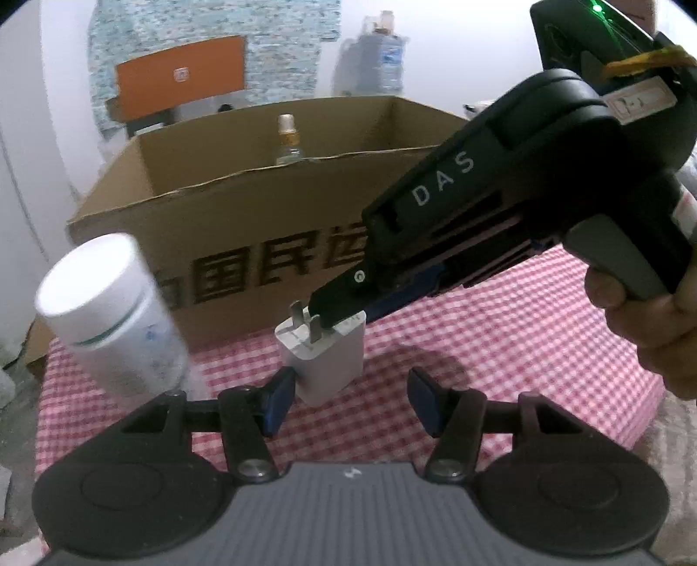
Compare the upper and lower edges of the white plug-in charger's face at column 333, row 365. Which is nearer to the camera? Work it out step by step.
Normal (right, down, forward): [0.70, 0.51, -0.51]
Result: upper
